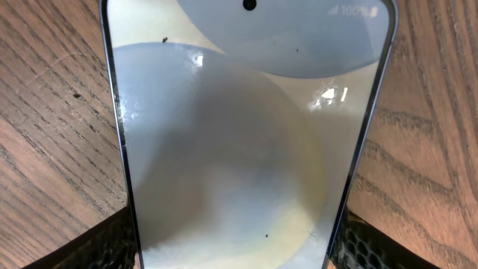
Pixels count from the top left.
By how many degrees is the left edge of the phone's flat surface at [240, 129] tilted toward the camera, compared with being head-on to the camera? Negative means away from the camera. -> 0
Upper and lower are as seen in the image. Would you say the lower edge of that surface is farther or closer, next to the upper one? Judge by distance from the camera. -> Farther
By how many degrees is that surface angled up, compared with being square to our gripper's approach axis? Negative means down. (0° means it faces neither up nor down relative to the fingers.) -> 5
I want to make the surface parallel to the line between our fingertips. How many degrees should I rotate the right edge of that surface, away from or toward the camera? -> 0°
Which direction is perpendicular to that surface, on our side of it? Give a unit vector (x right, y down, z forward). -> x=0.00, y=0.35, z=-0.94
